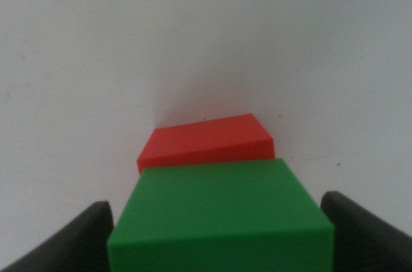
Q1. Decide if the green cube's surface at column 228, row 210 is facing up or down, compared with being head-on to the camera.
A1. up

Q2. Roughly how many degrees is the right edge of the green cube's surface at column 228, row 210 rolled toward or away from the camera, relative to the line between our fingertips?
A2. away from the camera by 3°

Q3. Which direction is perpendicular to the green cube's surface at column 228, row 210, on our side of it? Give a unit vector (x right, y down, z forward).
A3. x=0.01, y=-0.96, z=-0.29

